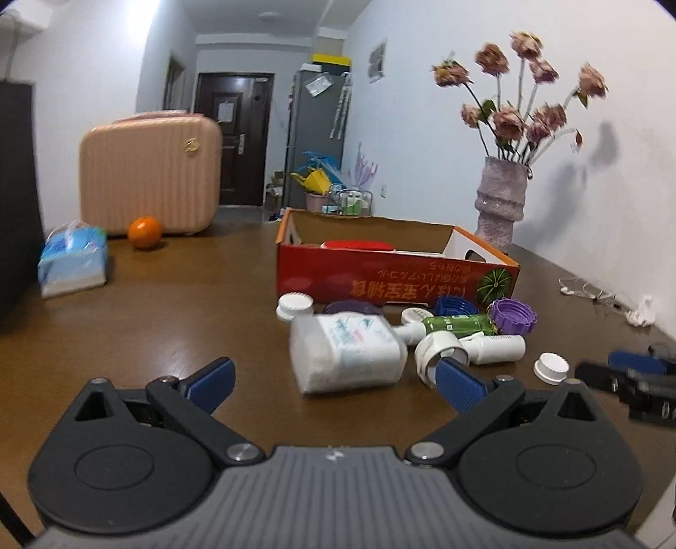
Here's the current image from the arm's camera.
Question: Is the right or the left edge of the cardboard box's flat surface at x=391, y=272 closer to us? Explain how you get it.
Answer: Normal (right, down, forward): [0.10, 0.41, -0.91]
Result: the left edge

